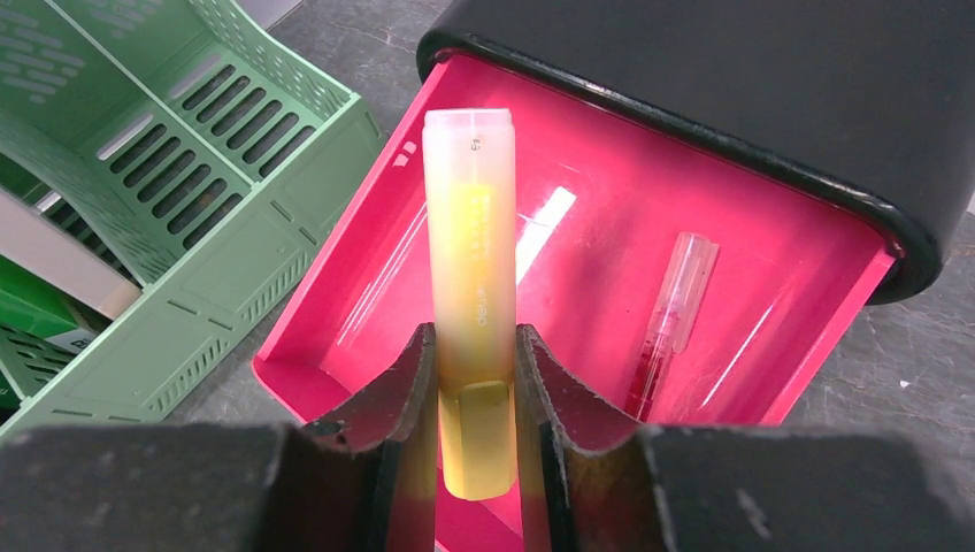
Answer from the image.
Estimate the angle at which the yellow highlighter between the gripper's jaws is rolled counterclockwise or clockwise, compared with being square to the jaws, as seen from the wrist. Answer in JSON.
{"direction": "counterclockwise", "degrees": 2}
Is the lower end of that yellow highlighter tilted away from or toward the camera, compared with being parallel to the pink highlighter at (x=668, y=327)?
Away
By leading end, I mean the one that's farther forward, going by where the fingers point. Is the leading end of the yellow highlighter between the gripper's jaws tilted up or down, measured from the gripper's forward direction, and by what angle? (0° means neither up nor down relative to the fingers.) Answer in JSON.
{"direction": "up", "degrees": 56}
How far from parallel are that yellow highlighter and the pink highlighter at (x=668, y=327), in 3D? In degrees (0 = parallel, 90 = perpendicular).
26°
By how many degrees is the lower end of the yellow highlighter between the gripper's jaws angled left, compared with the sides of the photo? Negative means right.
-2
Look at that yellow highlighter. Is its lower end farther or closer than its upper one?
Farther
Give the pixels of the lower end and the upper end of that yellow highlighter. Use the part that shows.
(x=480, y=499) and (x=465, y=109)
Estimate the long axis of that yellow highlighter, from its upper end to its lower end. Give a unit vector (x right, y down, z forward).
(0.03, 0.96, 0.28)
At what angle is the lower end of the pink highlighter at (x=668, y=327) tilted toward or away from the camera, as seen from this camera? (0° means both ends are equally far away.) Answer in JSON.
{"direction": "none", "degrees": 0}
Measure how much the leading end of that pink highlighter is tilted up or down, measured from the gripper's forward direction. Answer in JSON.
{"direction": "up", "degrees": 41}
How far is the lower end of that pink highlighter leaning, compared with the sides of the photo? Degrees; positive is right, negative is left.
-21
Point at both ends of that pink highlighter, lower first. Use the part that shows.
(x=634, y=418) and (x=702, y=236)
